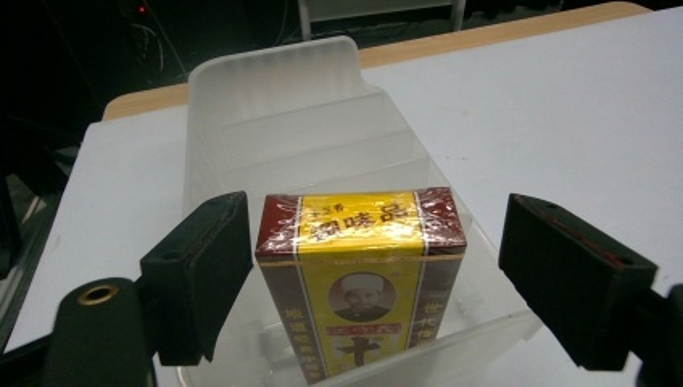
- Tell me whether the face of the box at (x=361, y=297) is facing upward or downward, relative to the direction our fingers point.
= Down
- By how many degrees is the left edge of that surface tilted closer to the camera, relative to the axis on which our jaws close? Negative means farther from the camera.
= 2
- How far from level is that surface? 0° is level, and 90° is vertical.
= 84°
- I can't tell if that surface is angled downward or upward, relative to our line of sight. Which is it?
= Down
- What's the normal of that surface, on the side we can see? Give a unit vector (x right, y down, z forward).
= [0.03, 0.66, -0.75]
